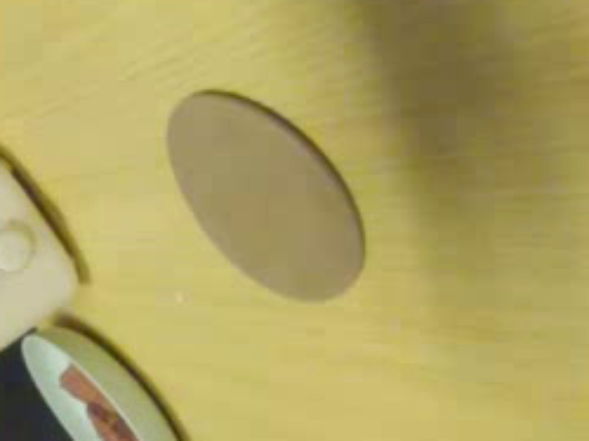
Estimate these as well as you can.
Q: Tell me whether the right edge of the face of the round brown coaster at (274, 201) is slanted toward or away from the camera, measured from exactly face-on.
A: Toward the camera
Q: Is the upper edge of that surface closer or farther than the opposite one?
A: Closer
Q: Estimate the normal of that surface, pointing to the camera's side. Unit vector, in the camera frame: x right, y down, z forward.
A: (-0.64, 0.55, -0.54)
